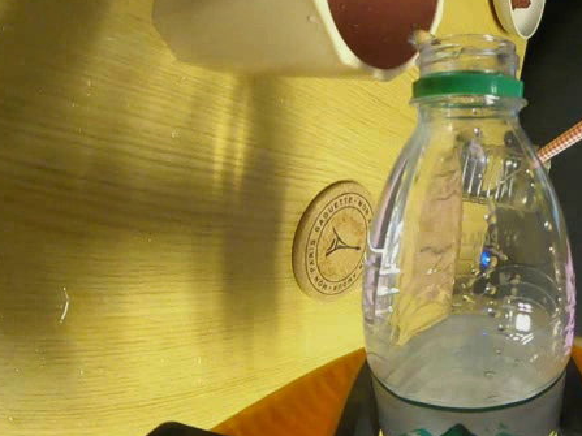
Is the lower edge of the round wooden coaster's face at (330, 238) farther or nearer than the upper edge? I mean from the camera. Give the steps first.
Normal (right, down, forward): [0.68, 0.17, -0.72]
Result: Farther.
